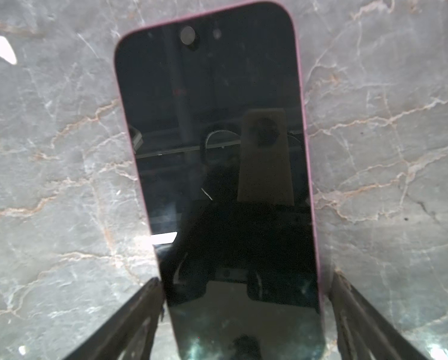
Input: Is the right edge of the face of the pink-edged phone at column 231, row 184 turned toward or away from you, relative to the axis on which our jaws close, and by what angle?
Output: toward by 4 degrees
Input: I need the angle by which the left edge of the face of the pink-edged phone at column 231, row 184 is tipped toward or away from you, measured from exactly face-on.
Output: away by 8 degrees
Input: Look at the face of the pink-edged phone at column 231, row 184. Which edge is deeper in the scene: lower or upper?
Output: lower
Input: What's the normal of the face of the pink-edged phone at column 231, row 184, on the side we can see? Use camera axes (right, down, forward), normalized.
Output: x=-0.17, y=0.15, z=-0.97
